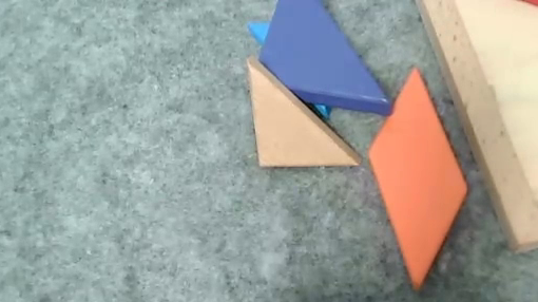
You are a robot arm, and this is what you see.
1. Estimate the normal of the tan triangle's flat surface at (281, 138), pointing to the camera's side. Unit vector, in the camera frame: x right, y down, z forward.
[-0.23, -0.05, -0.97]
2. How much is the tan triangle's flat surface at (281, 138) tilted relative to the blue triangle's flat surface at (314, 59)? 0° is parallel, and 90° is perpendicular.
24 deg
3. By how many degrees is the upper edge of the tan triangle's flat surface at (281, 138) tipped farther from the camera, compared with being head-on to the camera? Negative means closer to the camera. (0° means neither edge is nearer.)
5
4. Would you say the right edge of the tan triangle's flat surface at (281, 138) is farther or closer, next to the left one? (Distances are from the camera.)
Closer
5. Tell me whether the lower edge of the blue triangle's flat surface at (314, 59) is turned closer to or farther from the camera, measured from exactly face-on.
Closer
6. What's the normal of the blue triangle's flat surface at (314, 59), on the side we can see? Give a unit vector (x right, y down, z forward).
[-0.14, -0.45, -0.88]
